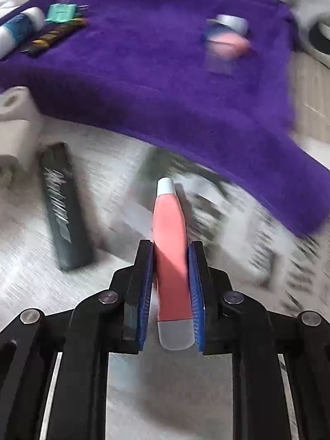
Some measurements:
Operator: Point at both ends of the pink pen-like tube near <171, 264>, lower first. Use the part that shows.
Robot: <174, 350> and <167, 177>
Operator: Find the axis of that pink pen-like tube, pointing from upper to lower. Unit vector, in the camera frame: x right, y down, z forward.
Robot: [0.03, 0.89, -0.46]
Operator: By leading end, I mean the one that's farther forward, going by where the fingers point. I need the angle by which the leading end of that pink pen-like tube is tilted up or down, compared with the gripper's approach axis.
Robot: 39° up
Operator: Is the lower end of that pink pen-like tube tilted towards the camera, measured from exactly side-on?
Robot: Yes
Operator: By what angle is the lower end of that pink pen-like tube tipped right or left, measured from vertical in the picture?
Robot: 3° right
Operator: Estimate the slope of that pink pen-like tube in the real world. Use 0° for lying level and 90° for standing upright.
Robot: 5°
